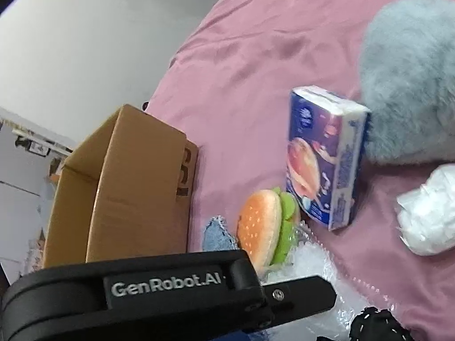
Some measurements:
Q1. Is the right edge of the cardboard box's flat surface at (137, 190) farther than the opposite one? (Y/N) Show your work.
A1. Normal (right, down, forward): (0.68, -0.30, -0.67)
Result: Y

